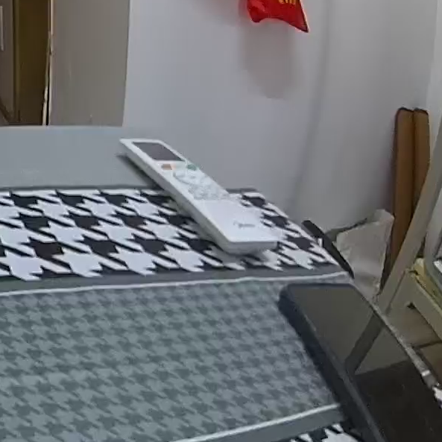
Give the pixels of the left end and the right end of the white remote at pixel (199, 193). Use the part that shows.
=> (124, 134) and (268, 257)
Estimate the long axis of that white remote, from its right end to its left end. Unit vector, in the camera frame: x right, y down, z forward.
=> [-0.57, -0.49, 0.67]
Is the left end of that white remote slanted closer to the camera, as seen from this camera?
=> No.
